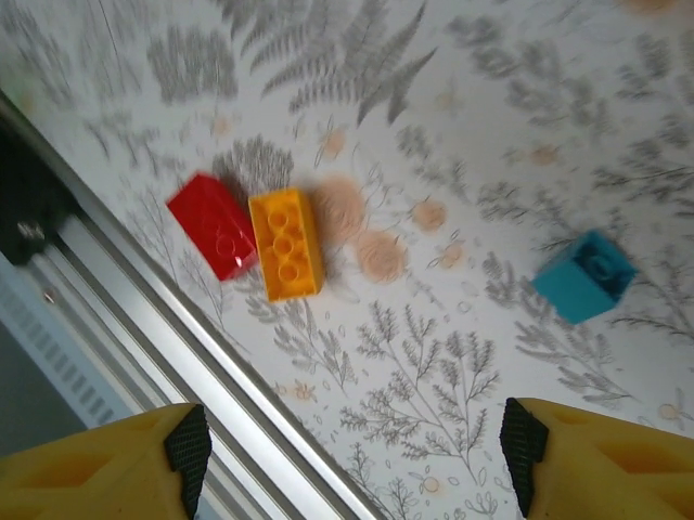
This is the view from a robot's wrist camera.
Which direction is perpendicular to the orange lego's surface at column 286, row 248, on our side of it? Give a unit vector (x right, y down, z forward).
x=-0.17, y=0.01, z=-0.99
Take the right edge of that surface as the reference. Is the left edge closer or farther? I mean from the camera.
Farther.
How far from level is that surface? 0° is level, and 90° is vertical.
5°.
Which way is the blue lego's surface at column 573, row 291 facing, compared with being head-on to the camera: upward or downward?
Down.
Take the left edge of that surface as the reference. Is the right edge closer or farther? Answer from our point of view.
Closer.
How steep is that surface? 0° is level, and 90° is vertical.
42°.
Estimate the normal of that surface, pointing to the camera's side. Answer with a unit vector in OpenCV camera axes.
x=-0.65, y=0.50, z=-0.57
